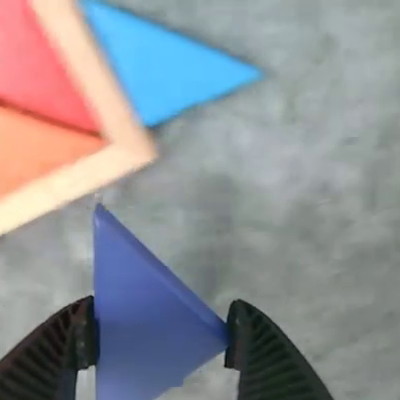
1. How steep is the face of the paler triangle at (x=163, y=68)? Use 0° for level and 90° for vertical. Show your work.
Normal (right, down, forward): [0.05, 0.36, -0.93]
Up: [0.05, 0.38, -0.92]
Result: 1 deg
